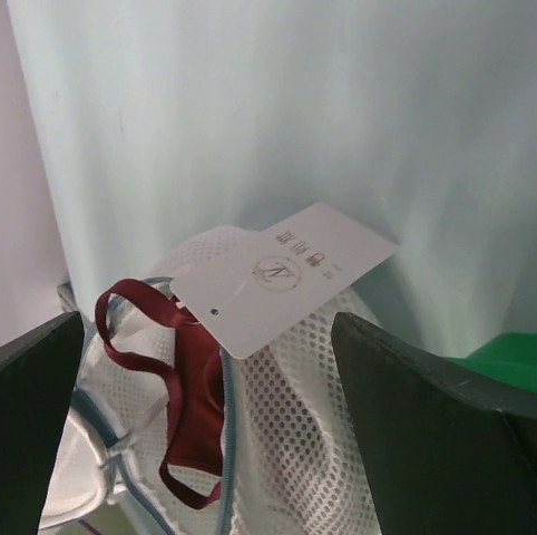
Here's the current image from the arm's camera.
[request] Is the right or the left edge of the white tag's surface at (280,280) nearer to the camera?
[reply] The left edge
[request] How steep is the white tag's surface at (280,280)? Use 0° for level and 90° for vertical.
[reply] 84°
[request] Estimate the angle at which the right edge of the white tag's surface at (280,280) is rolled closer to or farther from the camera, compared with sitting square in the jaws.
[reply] 2° farther from the camera
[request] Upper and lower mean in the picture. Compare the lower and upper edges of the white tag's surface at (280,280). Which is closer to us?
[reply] The lower edge
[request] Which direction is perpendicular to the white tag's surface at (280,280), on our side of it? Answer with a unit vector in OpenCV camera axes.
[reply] (0.12, -0.72, -0.68)
